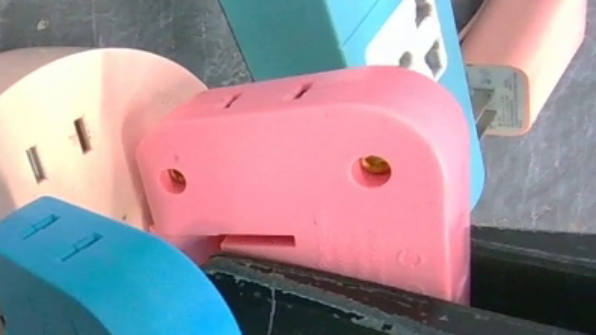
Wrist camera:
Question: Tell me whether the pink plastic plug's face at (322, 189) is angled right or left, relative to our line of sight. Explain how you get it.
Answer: Normal (right, down, forward): x=-0.31, y=0.44, z=-0.84
Result: left

